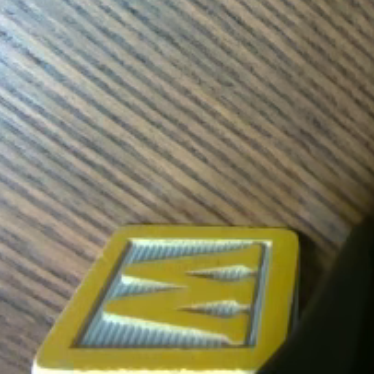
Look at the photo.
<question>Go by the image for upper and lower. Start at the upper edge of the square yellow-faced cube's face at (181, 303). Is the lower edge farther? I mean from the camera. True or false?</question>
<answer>False.</answer>
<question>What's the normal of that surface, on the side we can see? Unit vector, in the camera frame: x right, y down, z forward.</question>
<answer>x=-0.06, y=-0.87, z=-0.49</answer>
